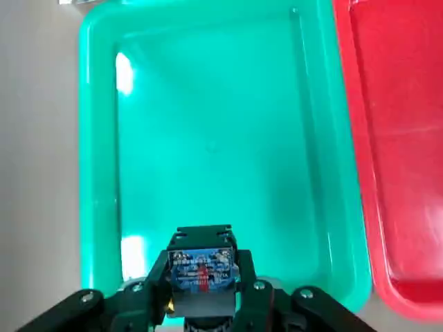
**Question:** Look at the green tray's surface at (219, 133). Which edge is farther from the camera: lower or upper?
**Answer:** upper

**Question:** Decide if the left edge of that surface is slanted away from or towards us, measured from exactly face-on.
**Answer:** away

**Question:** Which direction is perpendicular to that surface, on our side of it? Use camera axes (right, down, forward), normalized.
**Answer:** [-0.14, -0.13, -0.98]

